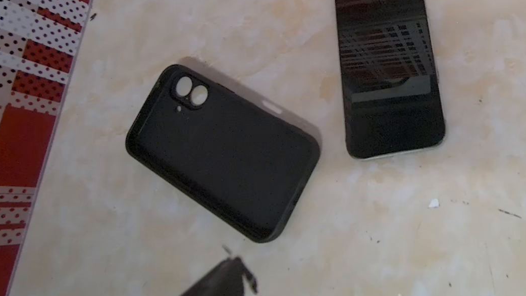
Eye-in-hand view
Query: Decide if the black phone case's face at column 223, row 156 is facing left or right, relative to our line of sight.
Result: Left.
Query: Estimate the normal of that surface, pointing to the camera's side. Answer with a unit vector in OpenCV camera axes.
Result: x=-0.53, y=-0.15, z=-0.84
